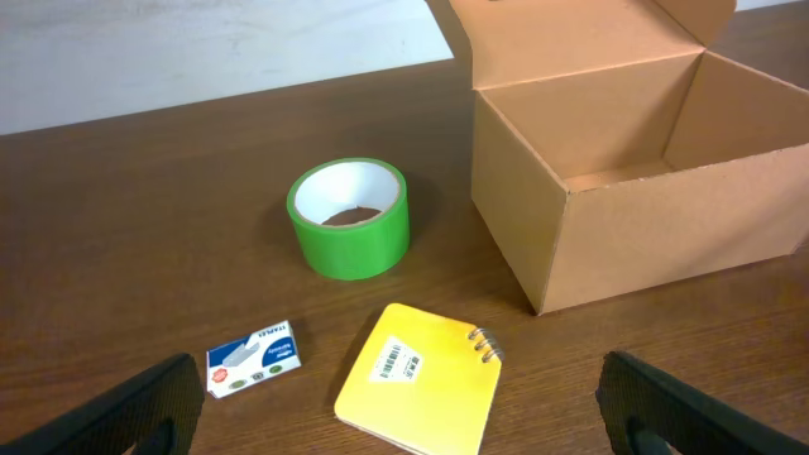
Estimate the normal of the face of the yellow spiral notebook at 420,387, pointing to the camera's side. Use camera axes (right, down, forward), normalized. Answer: [-0.10, -0.71, -0.70]
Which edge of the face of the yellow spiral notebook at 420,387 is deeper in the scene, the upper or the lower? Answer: The upper edge
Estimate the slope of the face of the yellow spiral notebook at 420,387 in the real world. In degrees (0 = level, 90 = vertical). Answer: 2 degrees
